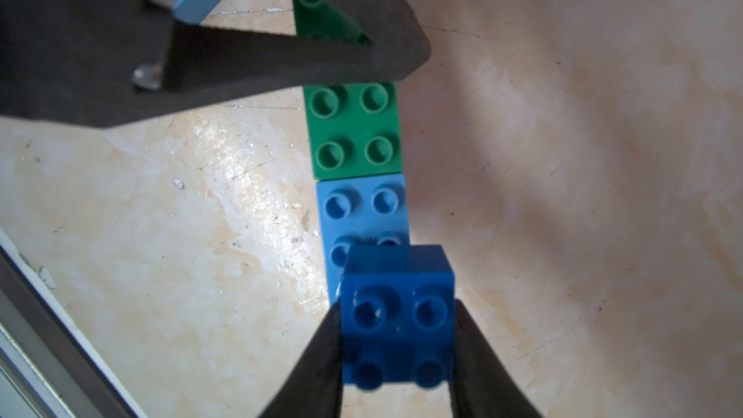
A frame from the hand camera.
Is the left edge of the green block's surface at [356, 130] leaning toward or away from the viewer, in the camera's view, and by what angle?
Away from the viewer by 6°
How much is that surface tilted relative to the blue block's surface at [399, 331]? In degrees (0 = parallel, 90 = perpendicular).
6°
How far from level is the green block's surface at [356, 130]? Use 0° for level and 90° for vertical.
2°
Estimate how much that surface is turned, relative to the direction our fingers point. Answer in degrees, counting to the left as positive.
-2
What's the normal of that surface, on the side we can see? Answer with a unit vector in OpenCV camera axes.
(-0.05, 0.26, -0.97)
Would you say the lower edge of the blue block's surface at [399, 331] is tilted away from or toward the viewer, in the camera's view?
Away from the viewer
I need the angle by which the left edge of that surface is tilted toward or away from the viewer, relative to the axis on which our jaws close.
Toward the viewer by 1°
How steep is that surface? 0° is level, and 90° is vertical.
3°
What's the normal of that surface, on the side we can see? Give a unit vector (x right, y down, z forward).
(-0.06, 0.16, -0.99)
